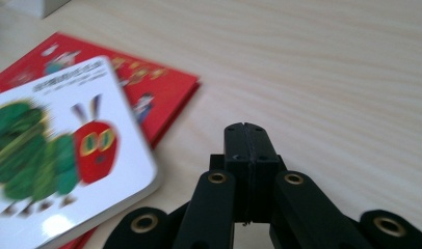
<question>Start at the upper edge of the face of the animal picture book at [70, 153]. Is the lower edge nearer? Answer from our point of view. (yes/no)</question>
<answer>yes</answer>
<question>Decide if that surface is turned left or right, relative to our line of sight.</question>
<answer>left</answer>
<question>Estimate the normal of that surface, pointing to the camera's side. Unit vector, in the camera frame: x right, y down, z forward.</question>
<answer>(-0.11, -0.56, -0.82)</answer>
